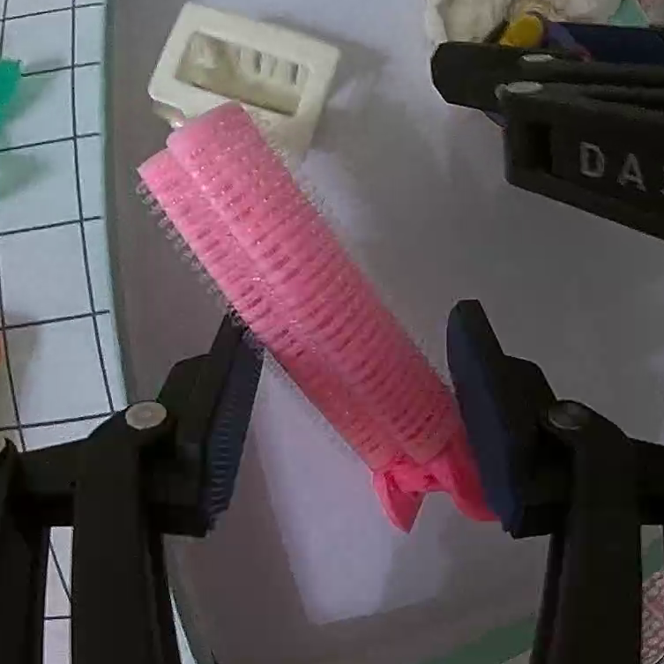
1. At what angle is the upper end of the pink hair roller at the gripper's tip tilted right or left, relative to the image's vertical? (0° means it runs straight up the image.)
36 degrees left.
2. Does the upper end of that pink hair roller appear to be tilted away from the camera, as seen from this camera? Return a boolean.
False
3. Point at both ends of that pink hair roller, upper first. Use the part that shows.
(184, 121) and (483, 527)
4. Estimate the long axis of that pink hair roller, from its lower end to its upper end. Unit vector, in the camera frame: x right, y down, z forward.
[-0.56, -0.78, -0.29]
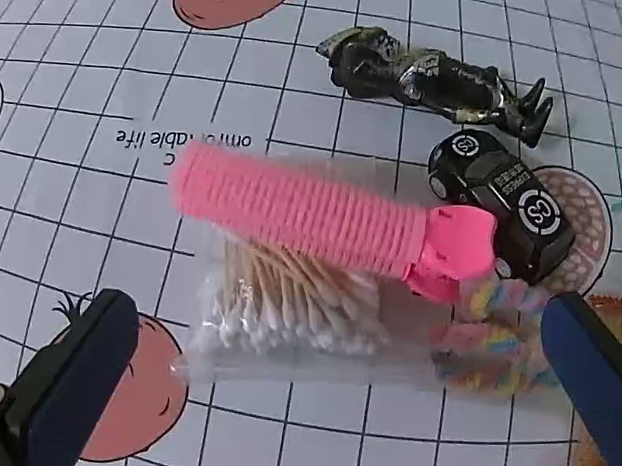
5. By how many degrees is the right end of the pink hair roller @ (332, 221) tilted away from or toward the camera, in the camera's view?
4 degrees away.
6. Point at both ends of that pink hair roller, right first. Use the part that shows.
(491, 269) and (174, 169)
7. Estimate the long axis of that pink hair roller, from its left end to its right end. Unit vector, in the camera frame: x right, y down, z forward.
[0.95, 0.30, 0.03]
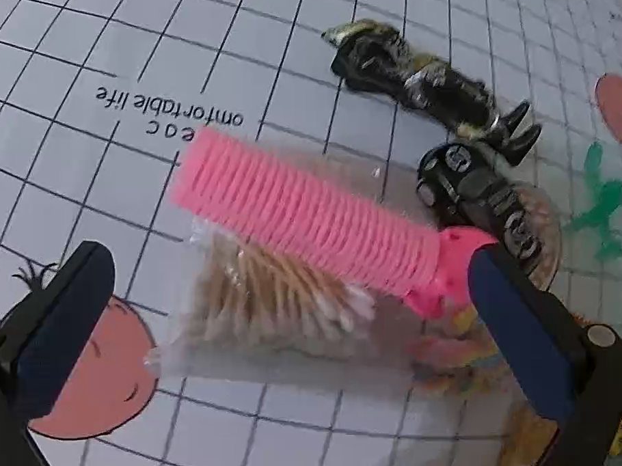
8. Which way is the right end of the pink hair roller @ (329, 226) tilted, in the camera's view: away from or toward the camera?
Away.
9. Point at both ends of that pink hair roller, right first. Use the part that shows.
(476, 289) and (184, 156)
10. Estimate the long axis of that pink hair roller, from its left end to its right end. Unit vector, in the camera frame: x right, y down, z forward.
[0.88, 0.40, 0.27]
